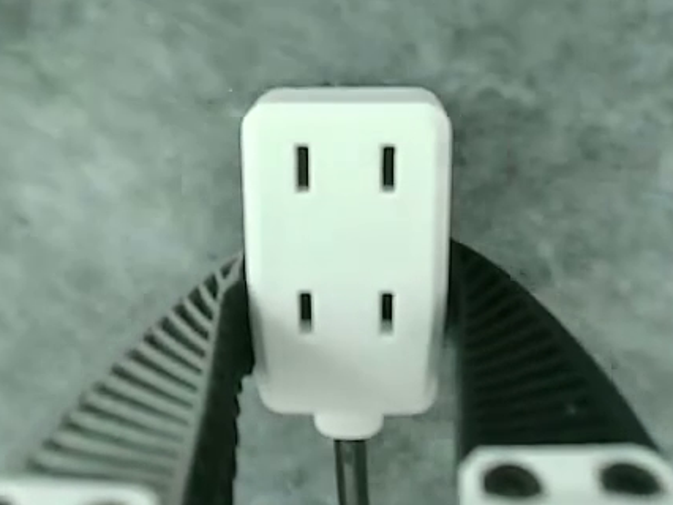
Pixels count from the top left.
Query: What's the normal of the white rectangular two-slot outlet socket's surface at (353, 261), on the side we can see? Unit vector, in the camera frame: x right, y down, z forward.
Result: (-0.06, 0.40, -0.91)
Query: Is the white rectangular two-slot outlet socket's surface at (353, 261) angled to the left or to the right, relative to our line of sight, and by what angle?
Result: left by 2 degrees
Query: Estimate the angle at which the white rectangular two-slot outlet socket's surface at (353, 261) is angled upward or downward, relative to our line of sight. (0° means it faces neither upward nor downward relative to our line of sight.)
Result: down by 24 degrees
